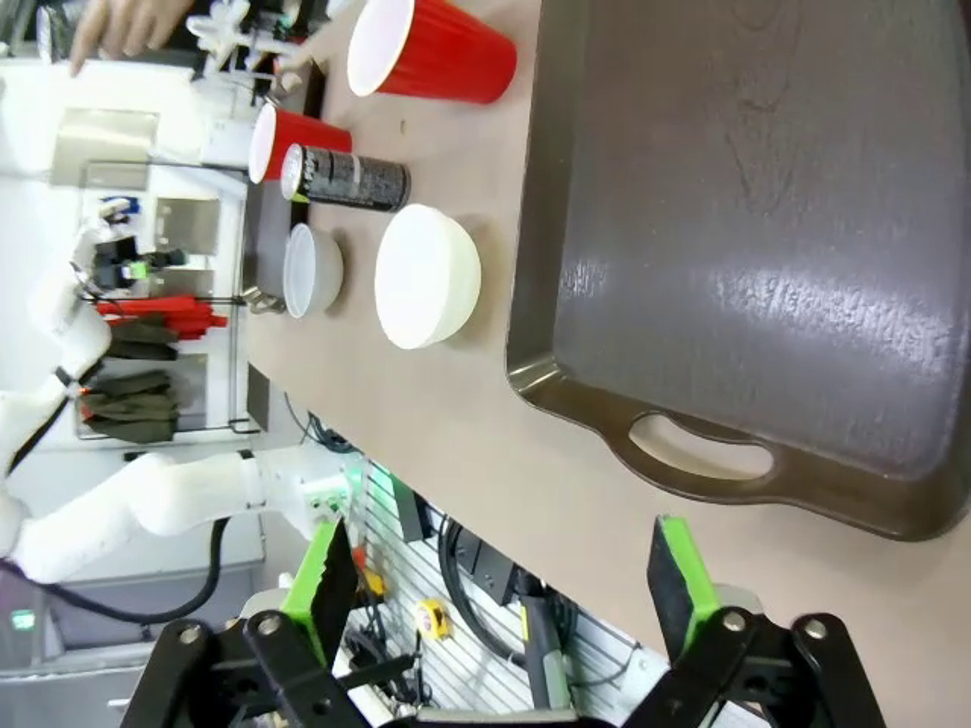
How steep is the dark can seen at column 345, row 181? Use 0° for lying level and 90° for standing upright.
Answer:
86 degrees
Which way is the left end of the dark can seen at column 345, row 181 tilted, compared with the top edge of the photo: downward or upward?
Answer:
up
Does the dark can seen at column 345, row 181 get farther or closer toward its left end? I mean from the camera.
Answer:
closer
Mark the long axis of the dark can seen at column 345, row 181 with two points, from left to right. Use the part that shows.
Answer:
column 282, row 170 and column 408, row 193
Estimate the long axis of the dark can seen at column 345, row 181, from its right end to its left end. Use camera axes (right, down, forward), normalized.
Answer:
[-0.76, 0.00, -0.65]
